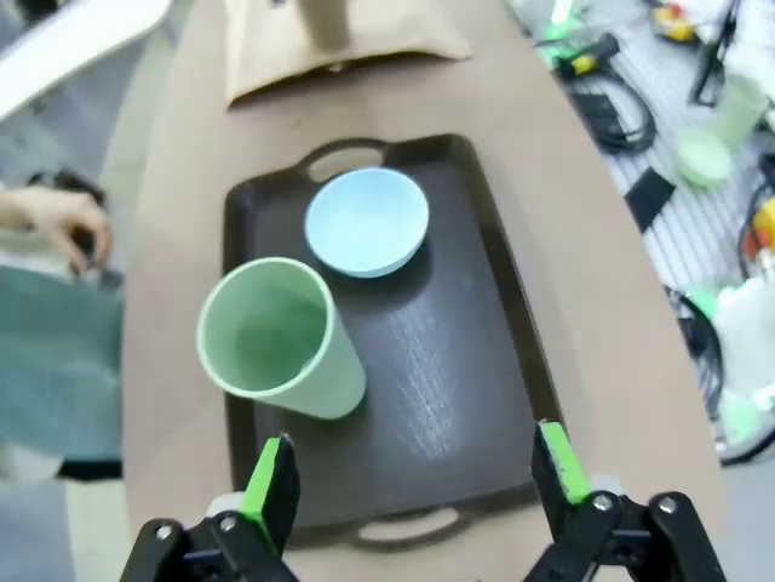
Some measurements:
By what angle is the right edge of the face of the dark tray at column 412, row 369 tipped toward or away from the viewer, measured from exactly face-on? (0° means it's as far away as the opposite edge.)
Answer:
toward by 4°
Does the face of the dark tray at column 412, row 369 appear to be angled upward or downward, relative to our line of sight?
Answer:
up
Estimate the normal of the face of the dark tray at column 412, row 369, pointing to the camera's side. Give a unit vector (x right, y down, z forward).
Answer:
x=-0.12, y=-0.42, z=-0.90
